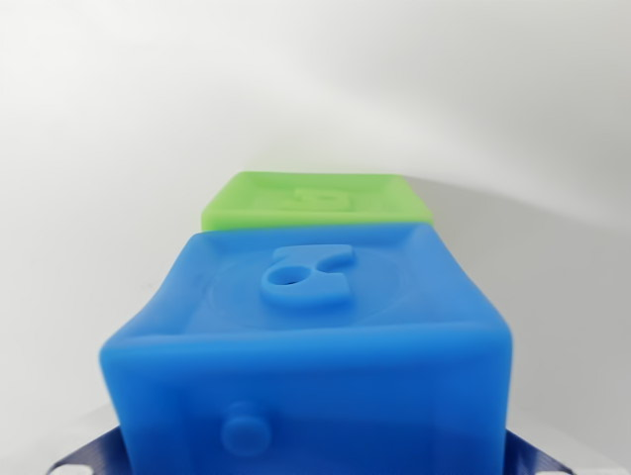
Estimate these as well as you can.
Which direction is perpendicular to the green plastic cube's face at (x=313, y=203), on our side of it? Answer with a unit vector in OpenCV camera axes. (0.02, -0.96, -0.30)
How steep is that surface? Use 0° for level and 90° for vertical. 89°
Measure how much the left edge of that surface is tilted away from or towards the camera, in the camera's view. 4° towards the camera
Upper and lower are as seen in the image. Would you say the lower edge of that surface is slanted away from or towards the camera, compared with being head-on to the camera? towards the camera
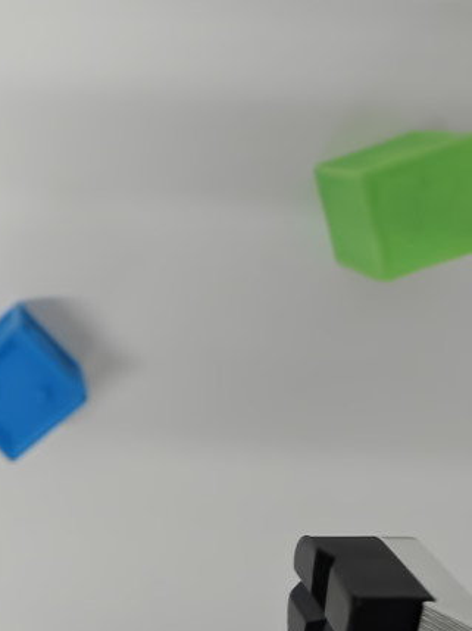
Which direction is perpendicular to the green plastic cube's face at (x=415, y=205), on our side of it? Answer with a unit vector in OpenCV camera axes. (0.26, 0.23, -0.94)
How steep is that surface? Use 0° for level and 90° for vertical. 1°
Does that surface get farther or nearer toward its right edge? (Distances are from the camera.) farther
